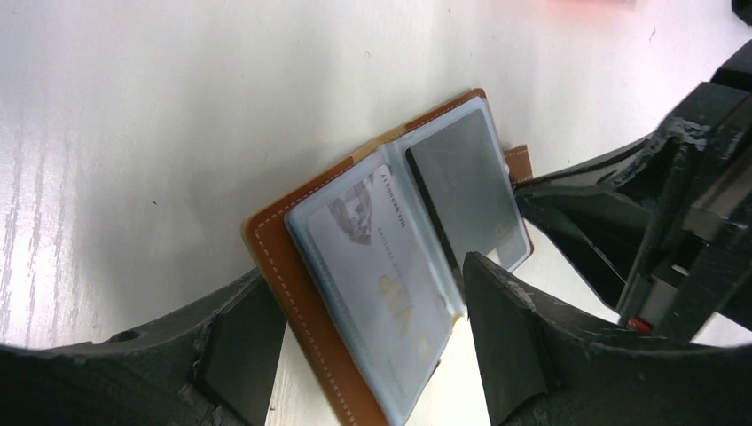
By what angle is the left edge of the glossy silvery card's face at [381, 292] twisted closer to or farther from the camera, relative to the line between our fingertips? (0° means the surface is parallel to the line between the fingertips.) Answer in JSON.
{"direction": "closer", "degrees": 48}
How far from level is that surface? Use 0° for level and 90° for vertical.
16 degrees
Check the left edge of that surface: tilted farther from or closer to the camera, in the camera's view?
closer
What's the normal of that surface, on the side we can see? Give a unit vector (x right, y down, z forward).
x=0.73, y=-0.10, z=-0.68
